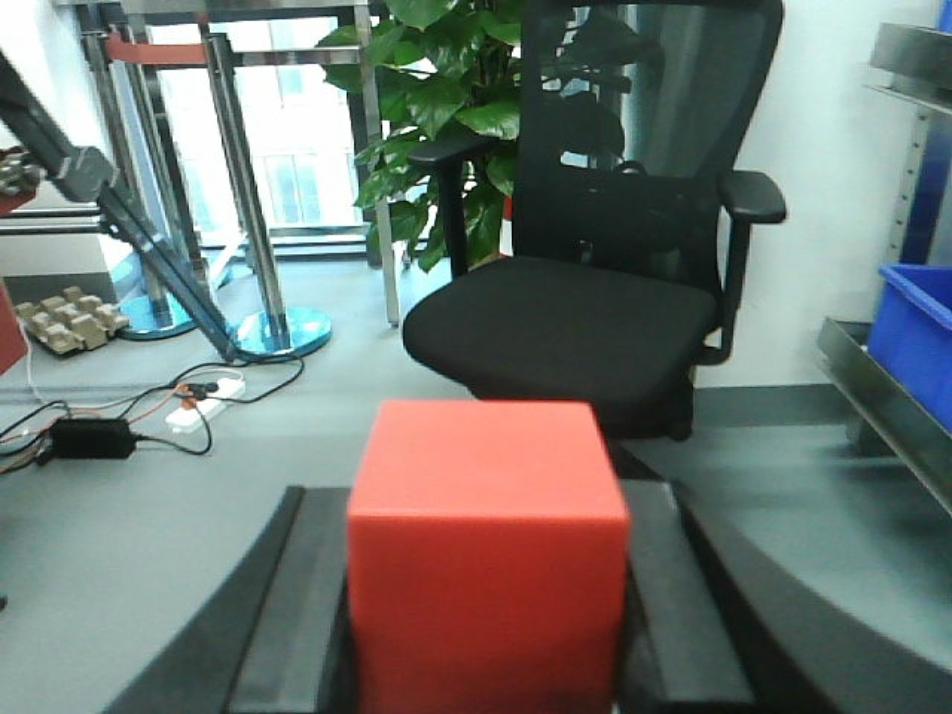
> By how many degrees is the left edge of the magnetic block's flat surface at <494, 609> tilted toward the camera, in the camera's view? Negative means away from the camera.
2
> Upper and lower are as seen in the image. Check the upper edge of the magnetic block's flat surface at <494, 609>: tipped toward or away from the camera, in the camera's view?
toward
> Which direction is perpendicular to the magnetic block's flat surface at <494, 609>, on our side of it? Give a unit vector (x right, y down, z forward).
[0.01, 0.41, -0.91]
